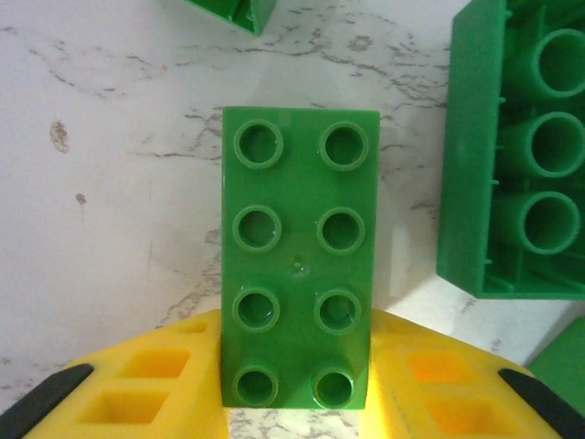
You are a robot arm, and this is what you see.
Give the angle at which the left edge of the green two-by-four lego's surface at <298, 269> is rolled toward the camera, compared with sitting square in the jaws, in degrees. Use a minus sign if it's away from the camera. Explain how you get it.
Normal (right, down, forward): x=0.01, y=0.13, z=-0.99
Line between the fingertips: x=1.00, y=0.01, z=-0.01
Result: 1
